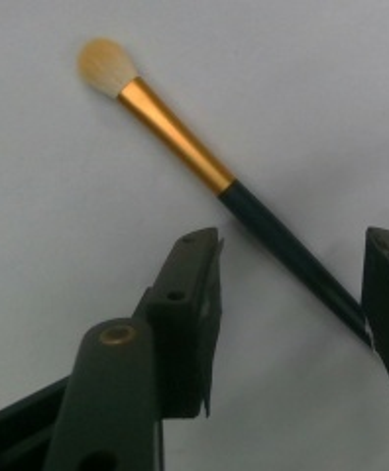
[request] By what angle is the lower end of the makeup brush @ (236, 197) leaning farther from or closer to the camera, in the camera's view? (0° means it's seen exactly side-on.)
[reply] Farther by 8 degrees.
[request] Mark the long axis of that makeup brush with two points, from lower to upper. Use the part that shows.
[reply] (375, 337) and (86, 45)
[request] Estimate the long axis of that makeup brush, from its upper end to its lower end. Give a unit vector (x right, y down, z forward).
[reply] x=0.72, y=0.69, z=0.10
